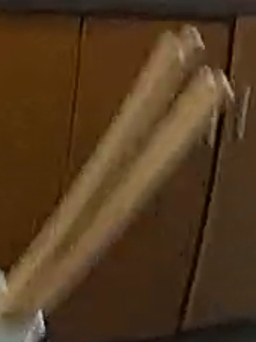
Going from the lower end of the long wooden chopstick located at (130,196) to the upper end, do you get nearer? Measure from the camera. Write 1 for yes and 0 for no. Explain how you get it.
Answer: Ends: upper (222,73); lower (29,312)
Axis, lower to upper (right, down, forward): [0.63, -0.74, -0.24]
Result: 1
